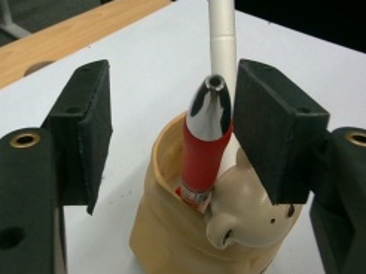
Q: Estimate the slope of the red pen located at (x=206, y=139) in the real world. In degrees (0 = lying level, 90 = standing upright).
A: 73°
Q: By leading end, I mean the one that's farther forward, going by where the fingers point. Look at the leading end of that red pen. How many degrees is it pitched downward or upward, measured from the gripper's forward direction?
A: 51° downward
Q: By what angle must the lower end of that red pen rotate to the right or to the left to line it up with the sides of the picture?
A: Turn it 11° to the right
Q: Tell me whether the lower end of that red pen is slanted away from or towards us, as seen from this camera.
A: Away from us
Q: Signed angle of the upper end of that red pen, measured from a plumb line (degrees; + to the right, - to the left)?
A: 0
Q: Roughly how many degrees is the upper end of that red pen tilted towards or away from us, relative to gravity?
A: 17° towards us
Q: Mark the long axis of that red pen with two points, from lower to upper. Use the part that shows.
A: (x=193, y=205) and (x=219, y=75)
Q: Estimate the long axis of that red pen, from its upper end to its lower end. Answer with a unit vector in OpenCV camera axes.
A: [-0.03, 0.46, 0.89]
